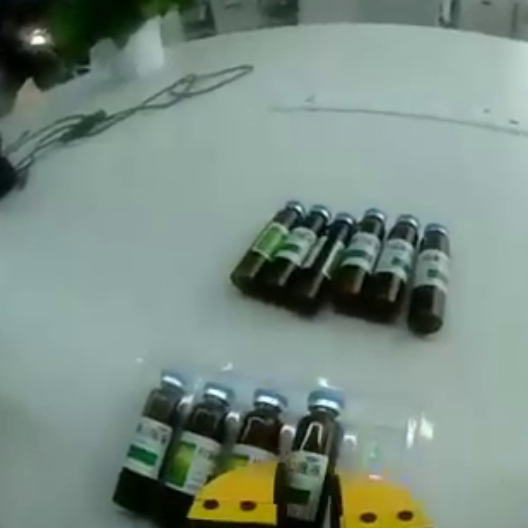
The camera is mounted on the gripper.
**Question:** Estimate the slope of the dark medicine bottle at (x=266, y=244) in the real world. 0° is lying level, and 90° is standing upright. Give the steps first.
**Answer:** Ends: lower (x=236, y=287); upper (x=297, y=202)
Axis, upper to lower (right, down, forward): (-0.50, 0.72, -0.48)
Up: (-0.22, -0.68, -0.70)
Result: 2 degrees.

